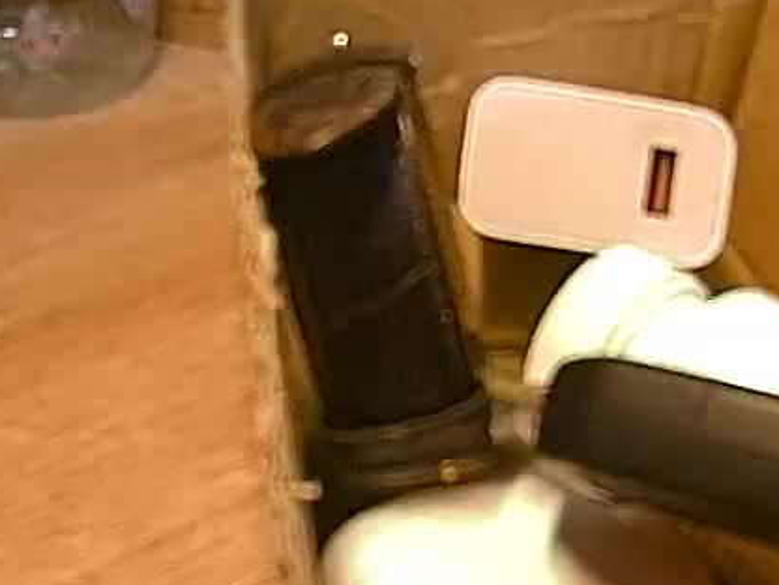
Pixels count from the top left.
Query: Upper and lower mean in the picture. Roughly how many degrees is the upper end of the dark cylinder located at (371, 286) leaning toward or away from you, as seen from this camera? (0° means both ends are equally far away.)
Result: toward by 19 degrees
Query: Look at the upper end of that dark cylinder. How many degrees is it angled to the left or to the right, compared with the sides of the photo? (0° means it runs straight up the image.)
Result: left by 11 degrees
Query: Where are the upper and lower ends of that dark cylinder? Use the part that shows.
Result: (326, 60) and (415, 513)
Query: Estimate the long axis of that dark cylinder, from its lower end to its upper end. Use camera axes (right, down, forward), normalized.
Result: [-0.17, -0.93, -0.32]
